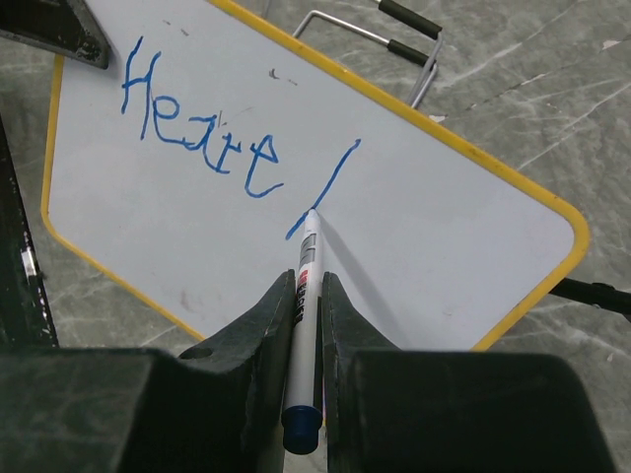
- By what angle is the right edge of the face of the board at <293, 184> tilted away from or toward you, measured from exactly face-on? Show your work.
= Normal (right, down, forward): [-0.33, 0.37, -0.87]
Result: toward by 23°
